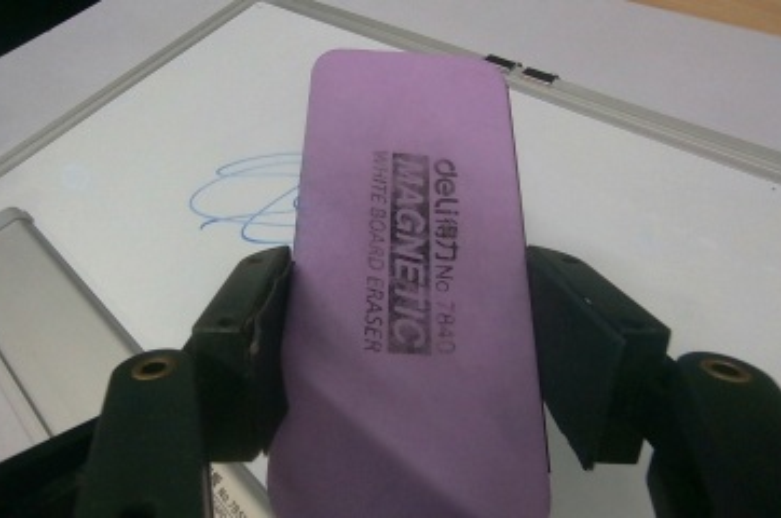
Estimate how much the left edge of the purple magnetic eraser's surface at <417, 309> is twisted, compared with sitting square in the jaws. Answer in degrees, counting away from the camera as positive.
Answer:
1
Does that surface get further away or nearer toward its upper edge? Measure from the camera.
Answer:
Further away
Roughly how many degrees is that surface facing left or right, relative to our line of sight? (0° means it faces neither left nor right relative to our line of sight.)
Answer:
Right by 6 deg
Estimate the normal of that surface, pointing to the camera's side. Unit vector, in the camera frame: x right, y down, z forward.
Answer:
(0.05, -0.36, -0.93)
